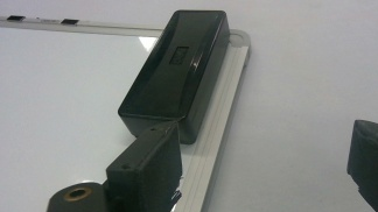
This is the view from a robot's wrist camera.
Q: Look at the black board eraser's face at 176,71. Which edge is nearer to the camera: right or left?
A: Right.
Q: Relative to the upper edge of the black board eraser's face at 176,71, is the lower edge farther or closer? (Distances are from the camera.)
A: Closer.
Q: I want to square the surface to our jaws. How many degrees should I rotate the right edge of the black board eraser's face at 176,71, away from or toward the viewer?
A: Turn it 4 degrees away from the viewer.
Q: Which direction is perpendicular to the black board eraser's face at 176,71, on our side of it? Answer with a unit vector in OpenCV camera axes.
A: [-0.24, -0.64, -0.73]
